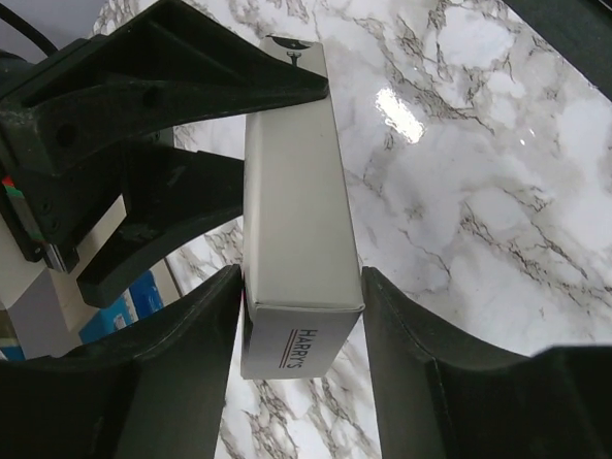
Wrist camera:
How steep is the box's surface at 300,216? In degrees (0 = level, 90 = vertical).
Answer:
59 degrees
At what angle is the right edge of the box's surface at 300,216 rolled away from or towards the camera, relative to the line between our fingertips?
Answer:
Away from the camera by 9 degrees
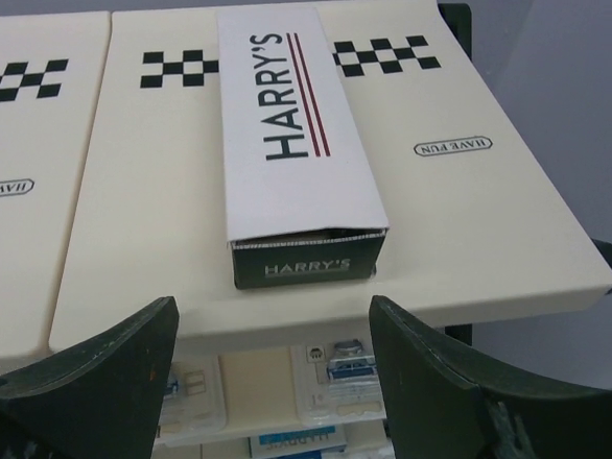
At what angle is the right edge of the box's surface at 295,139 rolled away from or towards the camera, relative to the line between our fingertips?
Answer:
Away from the camera by 1 degree
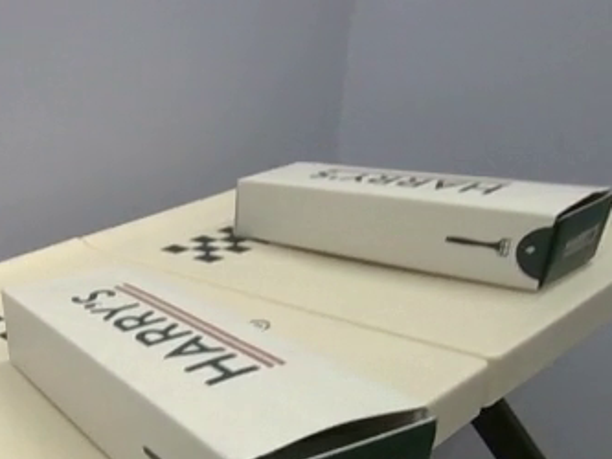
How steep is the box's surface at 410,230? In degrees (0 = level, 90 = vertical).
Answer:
89 degrees
